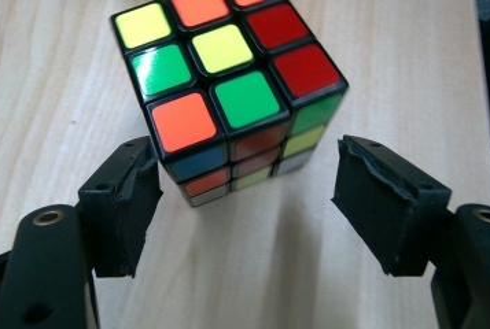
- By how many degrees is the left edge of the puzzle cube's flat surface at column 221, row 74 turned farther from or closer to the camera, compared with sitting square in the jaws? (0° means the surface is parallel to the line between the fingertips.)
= Farther by 1 degree.
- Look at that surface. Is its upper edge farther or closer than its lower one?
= Farther.
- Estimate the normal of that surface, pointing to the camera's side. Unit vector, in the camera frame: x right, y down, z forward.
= [0.03, -0.30, -0.95]
